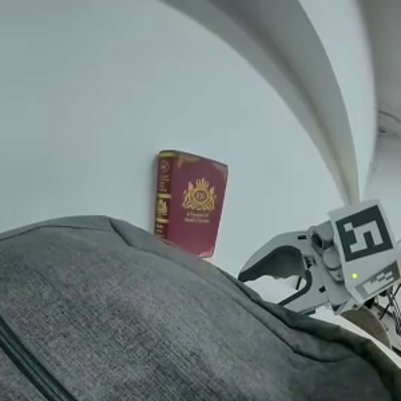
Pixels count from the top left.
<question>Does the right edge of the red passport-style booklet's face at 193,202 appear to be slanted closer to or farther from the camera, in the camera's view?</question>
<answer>Farther from the camera</answer>
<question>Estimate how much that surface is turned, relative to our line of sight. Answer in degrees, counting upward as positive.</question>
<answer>-6</answer>
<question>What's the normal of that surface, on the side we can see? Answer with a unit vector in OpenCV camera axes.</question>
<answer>[0.70, 0.07, -0.71]</answer>
